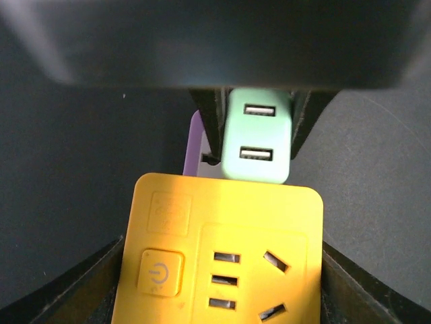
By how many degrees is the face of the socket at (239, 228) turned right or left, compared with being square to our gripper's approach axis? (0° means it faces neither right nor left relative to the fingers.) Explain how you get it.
Normal (right, down, forward): x=-0.08, y=-0.27, z=-0.96
Fingers: x=0.02, y=-0.42, z=0.91
Result: Left by 5°.
